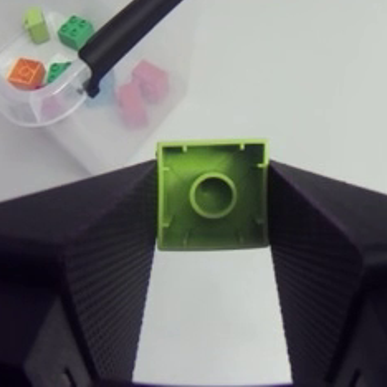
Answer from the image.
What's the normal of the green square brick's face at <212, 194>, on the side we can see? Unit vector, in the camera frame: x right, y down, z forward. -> (-0.02, 0.21, -0.98)
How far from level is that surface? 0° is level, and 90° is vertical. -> 31 degrees
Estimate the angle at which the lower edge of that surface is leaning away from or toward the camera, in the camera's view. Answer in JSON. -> {"direction": "away", "degrees": 12}
